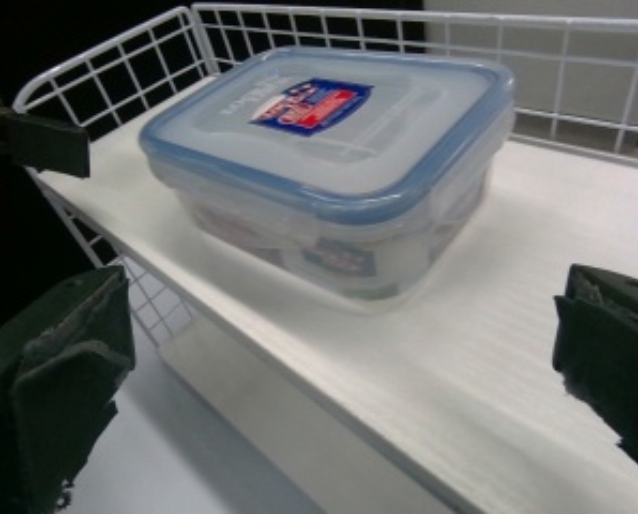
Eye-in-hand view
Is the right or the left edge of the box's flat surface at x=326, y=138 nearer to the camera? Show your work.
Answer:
Normal (right, down, forward): [-0.17, -0.71, -0.69]
Result: The right edge
